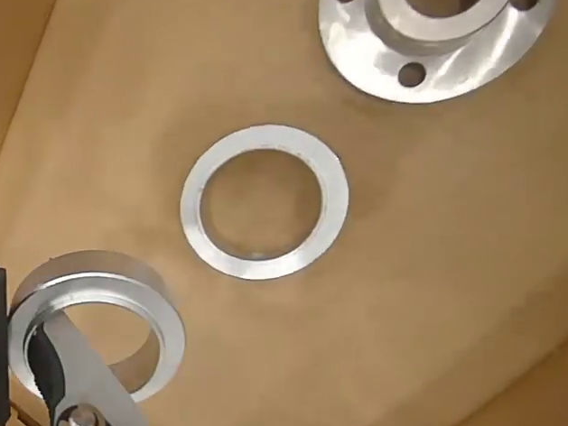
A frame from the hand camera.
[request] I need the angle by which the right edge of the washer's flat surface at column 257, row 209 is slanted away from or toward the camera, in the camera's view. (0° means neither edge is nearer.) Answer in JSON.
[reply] {"direction": "toward", "degrees": 4}
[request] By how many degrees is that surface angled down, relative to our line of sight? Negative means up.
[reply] 7
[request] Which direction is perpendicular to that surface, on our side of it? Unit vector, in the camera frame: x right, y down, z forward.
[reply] (-0.02, 0.13, -0.99)
